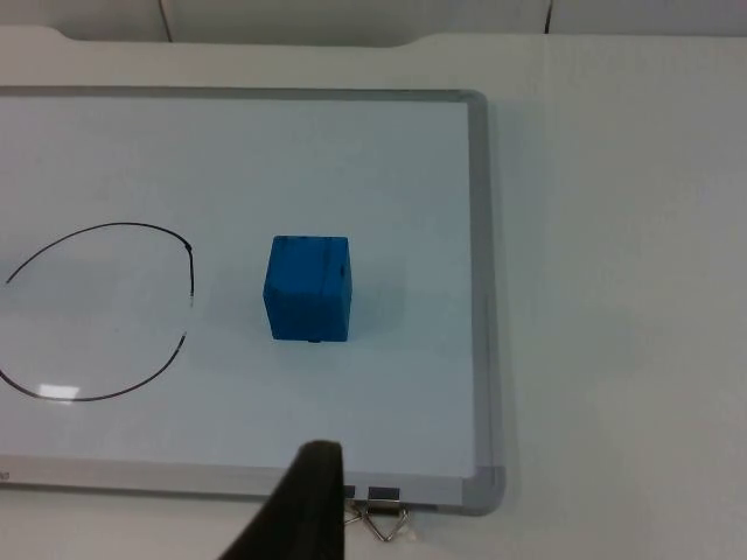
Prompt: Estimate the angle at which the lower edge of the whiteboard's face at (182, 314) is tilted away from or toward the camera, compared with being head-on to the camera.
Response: 40 degrees toward

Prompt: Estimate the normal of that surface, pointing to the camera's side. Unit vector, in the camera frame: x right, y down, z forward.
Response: (-0.05, -0.66, -0.75)

